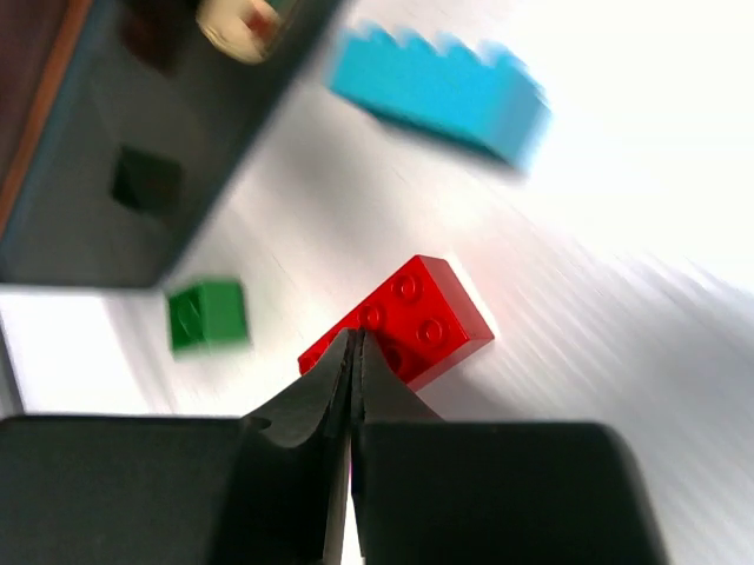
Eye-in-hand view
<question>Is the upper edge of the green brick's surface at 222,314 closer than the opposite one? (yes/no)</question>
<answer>no</answer>
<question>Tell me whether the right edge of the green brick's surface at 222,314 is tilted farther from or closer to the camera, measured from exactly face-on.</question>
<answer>farther from the camera</answer>
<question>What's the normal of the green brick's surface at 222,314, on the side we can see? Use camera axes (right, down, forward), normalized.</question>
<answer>x=0.77, y=-0.22, z=-0.60</answer>
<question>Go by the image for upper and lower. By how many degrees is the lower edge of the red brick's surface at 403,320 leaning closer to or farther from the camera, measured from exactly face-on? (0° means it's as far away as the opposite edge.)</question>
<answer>0°</answer>
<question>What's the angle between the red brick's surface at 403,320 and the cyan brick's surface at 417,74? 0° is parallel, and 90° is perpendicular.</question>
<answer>1°</answer>
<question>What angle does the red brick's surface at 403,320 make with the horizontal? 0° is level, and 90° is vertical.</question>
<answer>1°</answer>
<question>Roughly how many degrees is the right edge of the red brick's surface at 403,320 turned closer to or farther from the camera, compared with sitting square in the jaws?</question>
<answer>36° closer to the camera</answer>
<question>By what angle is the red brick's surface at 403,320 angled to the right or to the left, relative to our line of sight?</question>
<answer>33° to the left</answer>
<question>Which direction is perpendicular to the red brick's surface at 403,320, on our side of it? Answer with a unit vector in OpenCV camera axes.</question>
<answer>x=-0.59, y=-0.07, z=-0.81</answer>
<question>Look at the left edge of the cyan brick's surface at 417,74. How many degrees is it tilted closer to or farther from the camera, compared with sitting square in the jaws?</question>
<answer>36° farther from the camera</answer>
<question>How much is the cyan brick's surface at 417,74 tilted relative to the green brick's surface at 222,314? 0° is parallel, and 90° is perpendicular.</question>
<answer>87°</answer>
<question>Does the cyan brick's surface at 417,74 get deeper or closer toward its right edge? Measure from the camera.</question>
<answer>closer</answer>
